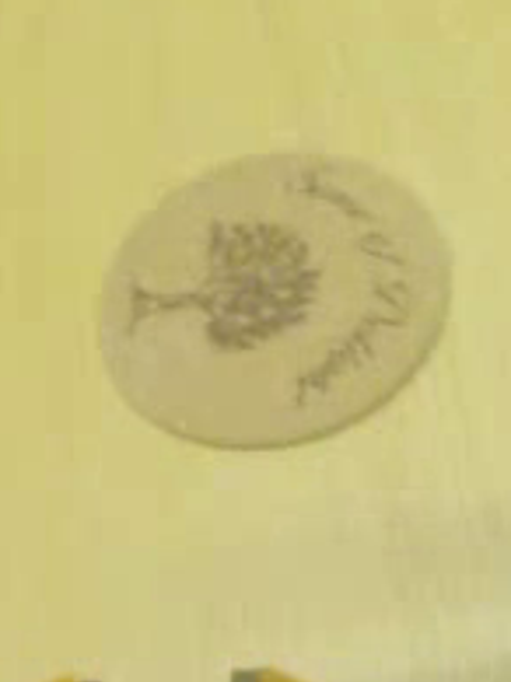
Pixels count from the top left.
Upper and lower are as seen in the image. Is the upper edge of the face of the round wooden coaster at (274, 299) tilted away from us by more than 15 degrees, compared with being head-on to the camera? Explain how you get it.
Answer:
Normal (right, down, forward): x=-0.25, y=-0.54, z=-0.81
Result: Yes
